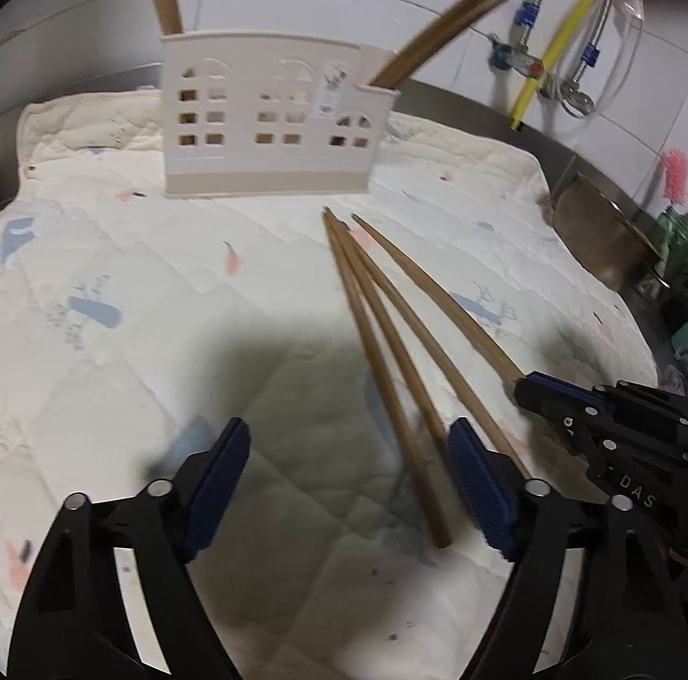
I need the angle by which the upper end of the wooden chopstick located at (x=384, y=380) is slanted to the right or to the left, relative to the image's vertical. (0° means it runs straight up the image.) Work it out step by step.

Ends: upper (x=322, y=213); lower (x=442, y=547)
Result: 20 degrees left

